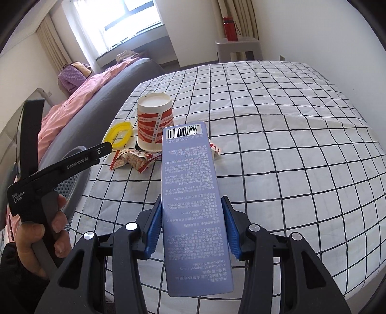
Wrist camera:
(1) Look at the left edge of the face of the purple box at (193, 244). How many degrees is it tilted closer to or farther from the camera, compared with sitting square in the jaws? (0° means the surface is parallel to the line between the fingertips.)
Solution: 8 degrees farther from the camera
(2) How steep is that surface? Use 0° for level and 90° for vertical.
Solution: 8 degrees
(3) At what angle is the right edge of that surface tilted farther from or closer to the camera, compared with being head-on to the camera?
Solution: 7 degrees closer to the camera
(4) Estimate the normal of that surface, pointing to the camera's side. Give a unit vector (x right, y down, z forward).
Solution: (-0.13, -0.62, -0.77)
